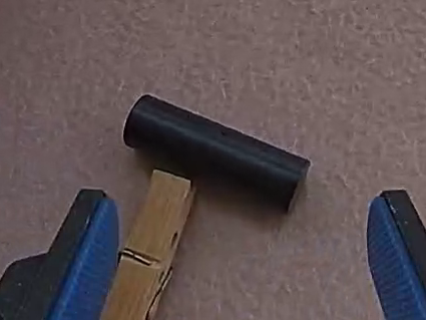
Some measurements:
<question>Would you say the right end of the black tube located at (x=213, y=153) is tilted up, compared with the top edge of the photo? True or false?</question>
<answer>false</answer>
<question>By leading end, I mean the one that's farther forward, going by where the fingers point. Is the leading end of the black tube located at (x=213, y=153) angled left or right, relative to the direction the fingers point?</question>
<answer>left</answer>
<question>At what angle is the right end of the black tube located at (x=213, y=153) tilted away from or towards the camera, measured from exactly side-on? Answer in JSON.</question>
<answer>{"direction": "towards", "degrees": 13}</answer>
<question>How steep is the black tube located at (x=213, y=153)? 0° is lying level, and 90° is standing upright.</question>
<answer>0 degrees</answer>
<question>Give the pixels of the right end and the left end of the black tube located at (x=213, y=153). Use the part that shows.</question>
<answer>(x=301, y=186) and (x=126, y=118)</answer>
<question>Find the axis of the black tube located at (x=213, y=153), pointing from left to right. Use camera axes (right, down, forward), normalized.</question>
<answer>[0.91, 0.35, -0.22]</answer>
